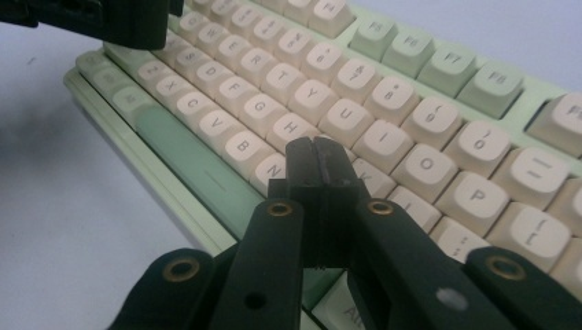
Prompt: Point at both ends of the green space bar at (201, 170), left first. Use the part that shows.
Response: (142, 112) and (255, 223)

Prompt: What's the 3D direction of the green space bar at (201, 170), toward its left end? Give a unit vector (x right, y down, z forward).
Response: [-0.71, -0.55, 0.45]

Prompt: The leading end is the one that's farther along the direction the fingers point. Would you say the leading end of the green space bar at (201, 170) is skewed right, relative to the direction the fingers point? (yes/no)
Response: No

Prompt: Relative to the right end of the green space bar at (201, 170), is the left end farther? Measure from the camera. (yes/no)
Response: Yes

